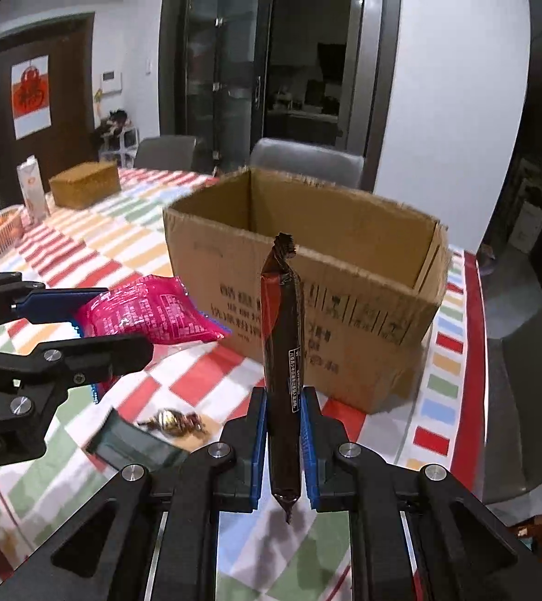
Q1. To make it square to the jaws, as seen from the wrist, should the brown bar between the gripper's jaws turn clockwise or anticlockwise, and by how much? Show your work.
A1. Ends: upper (280, 233); lower (286, 522)
Axis, lower to upper (right, down, forward): (-0.02, -1.00, -0.01)
Fingers: (0.04, -0.19, 0.98)
Result: turn it clockwise by 1°

